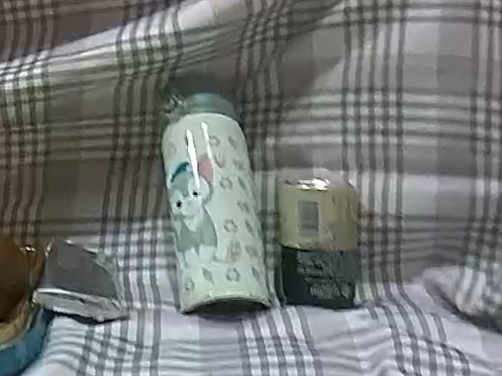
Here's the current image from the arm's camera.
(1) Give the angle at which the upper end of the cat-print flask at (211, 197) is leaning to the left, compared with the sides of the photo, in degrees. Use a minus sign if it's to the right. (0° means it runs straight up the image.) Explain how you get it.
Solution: Ends: upper (191, 86); lower (227, 310)
Result: 9
